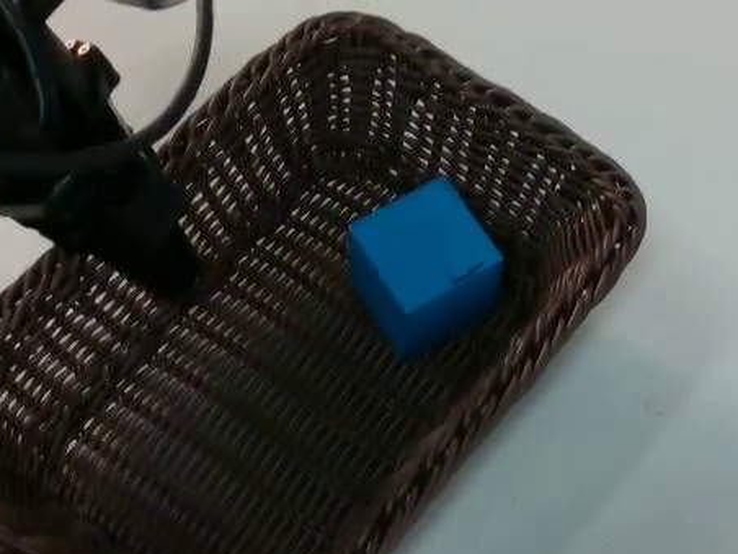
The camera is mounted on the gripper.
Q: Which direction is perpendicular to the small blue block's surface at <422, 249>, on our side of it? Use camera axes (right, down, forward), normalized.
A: x=-0.04, y=-0.55, z=-0.83
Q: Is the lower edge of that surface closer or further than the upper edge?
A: Closer.
